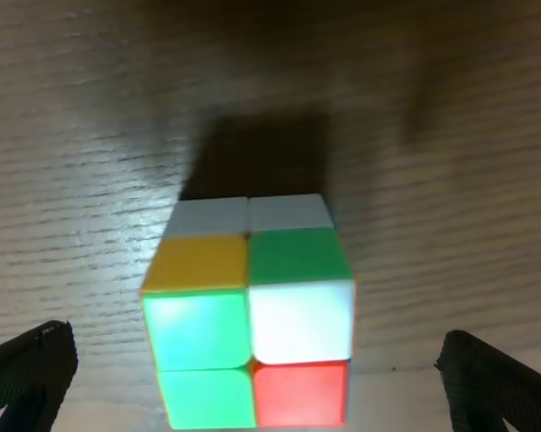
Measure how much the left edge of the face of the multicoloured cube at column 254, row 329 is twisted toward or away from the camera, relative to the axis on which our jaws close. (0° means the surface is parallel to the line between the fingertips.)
0°
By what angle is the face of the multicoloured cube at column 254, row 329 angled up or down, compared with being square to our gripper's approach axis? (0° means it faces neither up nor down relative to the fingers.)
1° down
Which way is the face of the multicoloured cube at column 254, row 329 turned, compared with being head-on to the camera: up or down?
down
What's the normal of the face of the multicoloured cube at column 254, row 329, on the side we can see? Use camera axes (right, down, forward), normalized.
[0.03, 0.43, -0.90]
